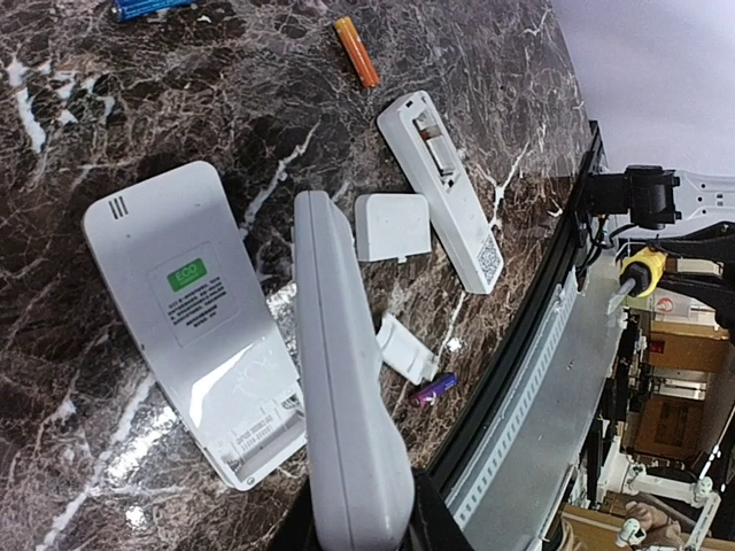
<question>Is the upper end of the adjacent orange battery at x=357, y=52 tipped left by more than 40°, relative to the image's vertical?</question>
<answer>no</answer>
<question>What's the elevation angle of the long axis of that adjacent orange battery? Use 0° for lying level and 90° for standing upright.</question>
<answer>1°</answer>
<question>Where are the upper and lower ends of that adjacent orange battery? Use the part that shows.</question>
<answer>x=340, y=18 and x=373, y=86</answer>
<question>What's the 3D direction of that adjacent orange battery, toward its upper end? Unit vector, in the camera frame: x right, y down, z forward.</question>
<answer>x=-0.41, y=-0.79, z=-0.46</answer>
